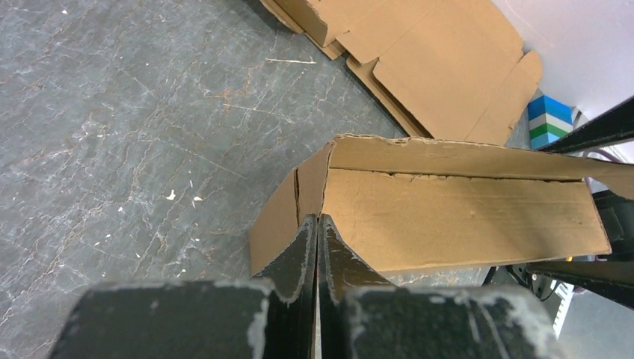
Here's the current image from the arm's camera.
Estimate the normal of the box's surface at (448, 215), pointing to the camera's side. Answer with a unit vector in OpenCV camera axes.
x=0.32, y=-0.30, z=-0.90
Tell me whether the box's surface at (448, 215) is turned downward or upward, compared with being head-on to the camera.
upward
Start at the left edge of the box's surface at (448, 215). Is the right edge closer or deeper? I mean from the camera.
deeper
